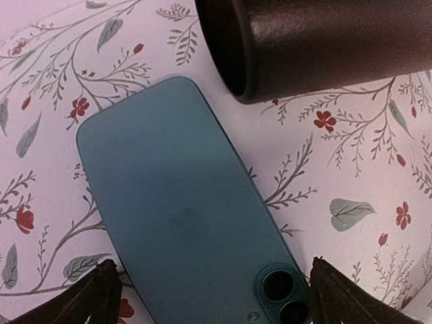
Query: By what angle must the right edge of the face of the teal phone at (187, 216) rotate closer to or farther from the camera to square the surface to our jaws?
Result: turn it 3 degrees closer to the camera
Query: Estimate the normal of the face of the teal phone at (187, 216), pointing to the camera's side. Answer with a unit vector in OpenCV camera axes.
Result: (0.05, -0.25, -0.97)
